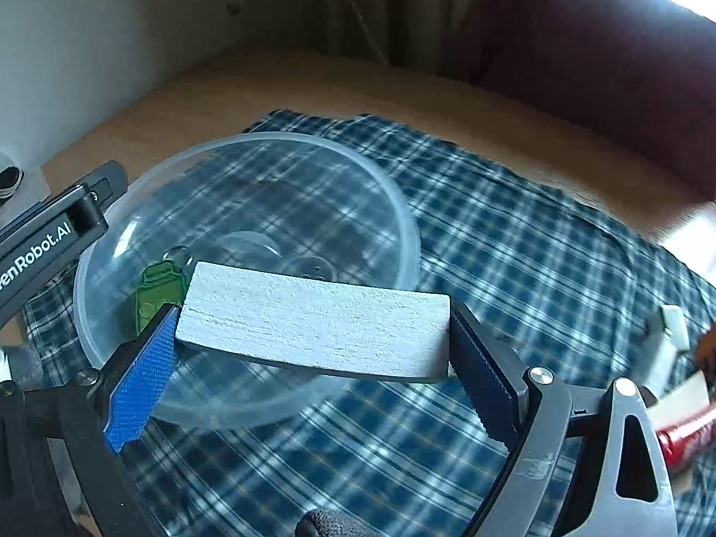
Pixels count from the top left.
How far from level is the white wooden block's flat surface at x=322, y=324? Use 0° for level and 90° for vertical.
10°.
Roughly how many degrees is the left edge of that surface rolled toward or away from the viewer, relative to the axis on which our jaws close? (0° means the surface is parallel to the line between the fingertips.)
1° toward.
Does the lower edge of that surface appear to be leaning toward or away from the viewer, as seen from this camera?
Toward.
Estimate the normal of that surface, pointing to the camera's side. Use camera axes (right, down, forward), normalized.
(0.12, -0.46, -0.88)
